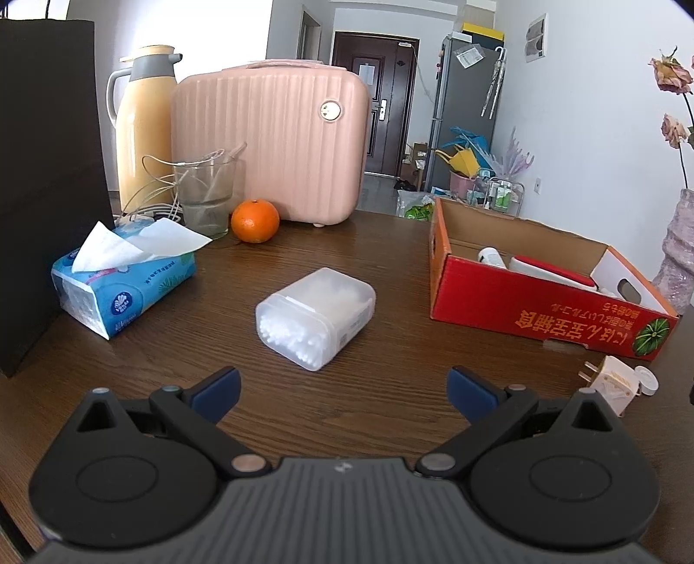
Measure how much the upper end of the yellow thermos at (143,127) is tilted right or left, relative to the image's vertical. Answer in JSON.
{"direction": "right", "degrees": 9}
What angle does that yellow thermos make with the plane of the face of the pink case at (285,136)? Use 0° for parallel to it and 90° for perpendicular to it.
13 degrees
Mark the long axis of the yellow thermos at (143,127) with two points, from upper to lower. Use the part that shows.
(162,44) and (135,212)
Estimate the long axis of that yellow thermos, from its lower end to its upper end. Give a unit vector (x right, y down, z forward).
(0.18, -0.93, -0.31)
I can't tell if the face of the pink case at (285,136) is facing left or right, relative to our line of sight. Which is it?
left
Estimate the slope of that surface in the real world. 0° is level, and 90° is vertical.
89 degrees
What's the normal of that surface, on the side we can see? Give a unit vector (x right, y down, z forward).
(-0.10, 0.51, -0.86)
